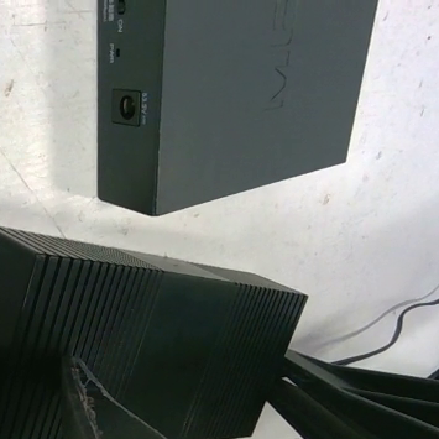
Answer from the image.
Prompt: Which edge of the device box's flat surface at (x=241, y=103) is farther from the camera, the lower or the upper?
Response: The lower edge.

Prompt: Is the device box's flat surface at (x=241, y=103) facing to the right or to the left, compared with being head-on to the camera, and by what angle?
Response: To the right by 53 degrees.

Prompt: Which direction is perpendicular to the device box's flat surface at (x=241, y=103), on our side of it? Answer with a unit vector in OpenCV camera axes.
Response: [0.77, 0.25, -0.58]

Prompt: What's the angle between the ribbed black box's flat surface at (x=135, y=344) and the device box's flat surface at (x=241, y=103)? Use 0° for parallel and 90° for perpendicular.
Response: 1 degree.

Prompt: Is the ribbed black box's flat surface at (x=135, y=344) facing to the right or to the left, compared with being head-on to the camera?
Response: To the right.

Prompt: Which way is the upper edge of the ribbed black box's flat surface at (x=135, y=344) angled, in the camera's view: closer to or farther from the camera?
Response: Closer to the camera.

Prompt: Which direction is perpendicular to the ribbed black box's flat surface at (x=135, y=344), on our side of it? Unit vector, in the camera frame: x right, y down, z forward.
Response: [0.77, 0.22, -0.59]

